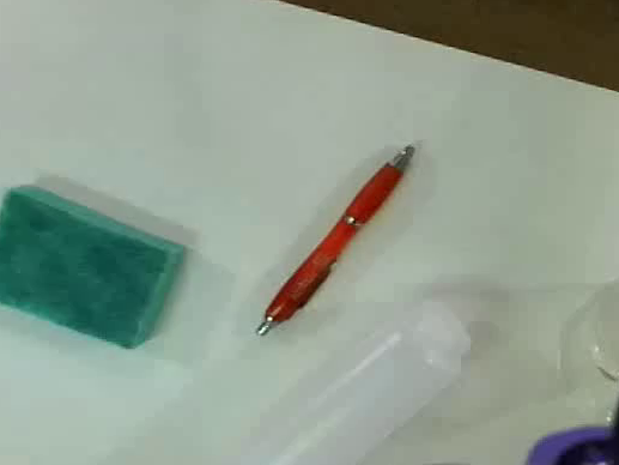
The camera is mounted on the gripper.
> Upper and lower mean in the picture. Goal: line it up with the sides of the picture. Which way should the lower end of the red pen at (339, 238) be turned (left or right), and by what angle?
Turn it 38 degrees right.
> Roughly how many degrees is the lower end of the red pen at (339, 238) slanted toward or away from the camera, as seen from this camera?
14 degrees away.
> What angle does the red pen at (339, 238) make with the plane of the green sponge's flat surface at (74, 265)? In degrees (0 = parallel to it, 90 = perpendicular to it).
1 degree.
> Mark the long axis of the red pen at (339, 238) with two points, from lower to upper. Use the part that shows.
(261, 336) and (412, 144)
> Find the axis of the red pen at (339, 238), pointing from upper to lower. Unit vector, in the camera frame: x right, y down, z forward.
(-0.56, 0.79, 0.25)
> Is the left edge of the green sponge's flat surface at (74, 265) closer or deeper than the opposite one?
Deeper.
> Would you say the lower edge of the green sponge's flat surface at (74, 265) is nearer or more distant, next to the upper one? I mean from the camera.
More distant.
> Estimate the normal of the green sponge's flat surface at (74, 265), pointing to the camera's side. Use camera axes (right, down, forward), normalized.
(-0.18, 0.16, -0.97)
